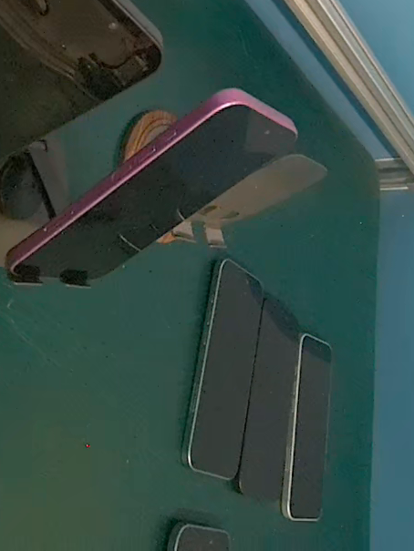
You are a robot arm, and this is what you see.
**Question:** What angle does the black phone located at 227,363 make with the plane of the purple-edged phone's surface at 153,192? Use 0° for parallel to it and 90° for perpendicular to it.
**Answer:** 57 deg

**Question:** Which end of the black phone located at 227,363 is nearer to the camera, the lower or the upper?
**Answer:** The lower end

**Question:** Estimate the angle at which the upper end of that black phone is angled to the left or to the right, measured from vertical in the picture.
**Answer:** To the right by 9 deg

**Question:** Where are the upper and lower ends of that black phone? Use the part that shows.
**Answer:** 244,263 and 209,474

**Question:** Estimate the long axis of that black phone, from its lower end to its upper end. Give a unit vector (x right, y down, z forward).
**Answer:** (0.21, -0.94, 0.26)

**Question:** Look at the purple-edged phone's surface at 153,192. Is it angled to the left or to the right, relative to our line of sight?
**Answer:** To the right

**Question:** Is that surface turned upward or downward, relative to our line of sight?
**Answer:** Downward

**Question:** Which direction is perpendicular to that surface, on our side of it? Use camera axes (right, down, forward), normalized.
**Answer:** (0.35, 0.89, -0.29)

